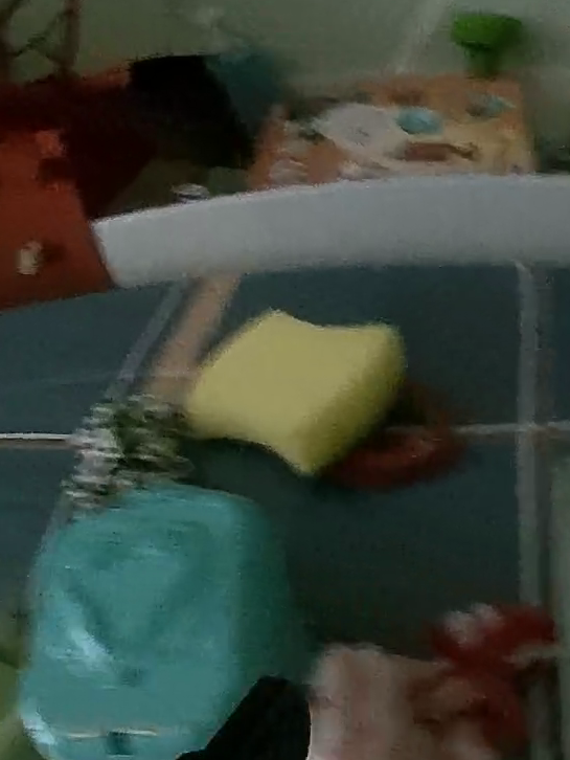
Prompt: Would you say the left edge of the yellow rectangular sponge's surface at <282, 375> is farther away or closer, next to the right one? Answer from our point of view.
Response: farther away

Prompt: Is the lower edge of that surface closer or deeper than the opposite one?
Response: closer

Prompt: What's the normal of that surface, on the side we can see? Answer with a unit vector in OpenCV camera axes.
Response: x=-0.43, y=-0.71, z=-0.56

